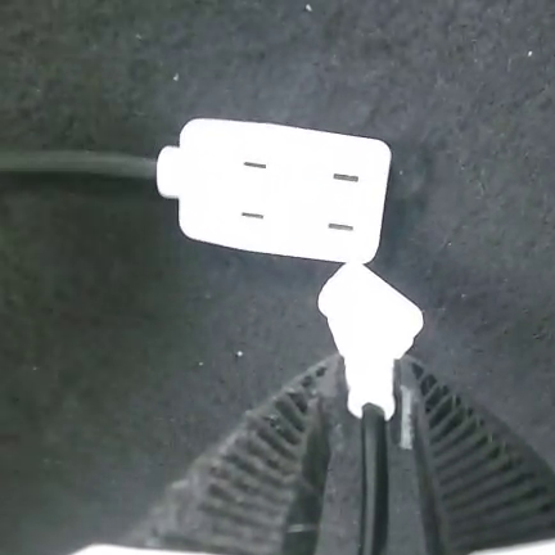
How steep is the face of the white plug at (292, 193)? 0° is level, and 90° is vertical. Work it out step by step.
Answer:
Normal (right, down, forward): x=-0.13, y=0.24, z=-0.96
Up: x=-0.17, y=0.21, z=-0.96
Result: 3 degrees.
